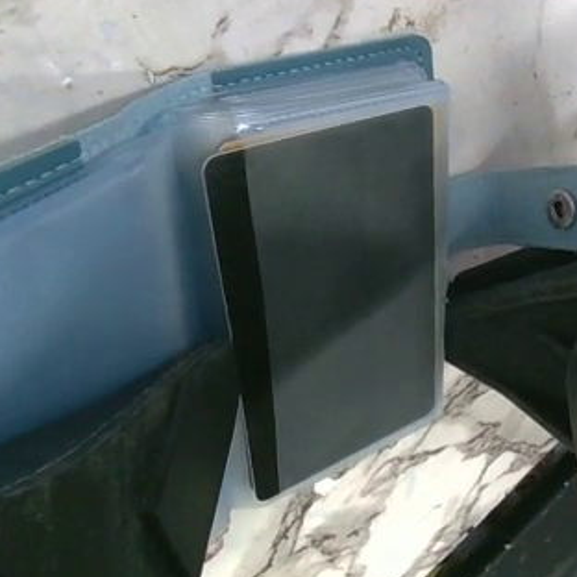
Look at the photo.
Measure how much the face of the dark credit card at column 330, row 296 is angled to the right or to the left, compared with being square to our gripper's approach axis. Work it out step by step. Normal (right, down, forward): x=0.49, y=0.39, z=-0.78
Fingers: x=0.12, y=-0.78, z=0.61
Result: 41 deg right
